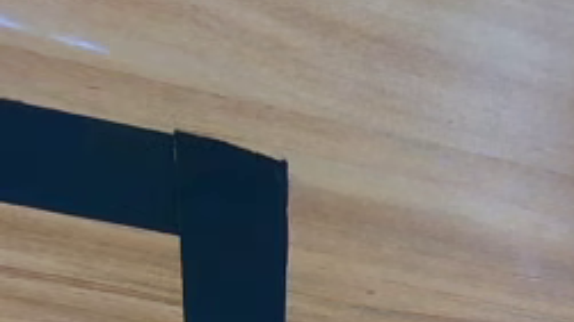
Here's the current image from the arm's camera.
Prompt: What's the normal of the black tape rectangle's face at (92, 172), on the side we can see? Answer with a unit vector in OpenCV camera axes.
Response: x=-0.35, y=0.28, z=-0.90

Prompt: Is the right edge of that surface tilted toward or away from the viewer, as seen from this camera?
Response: Toward the viewer

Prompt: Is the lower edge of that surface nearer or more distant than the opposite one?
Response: More distant

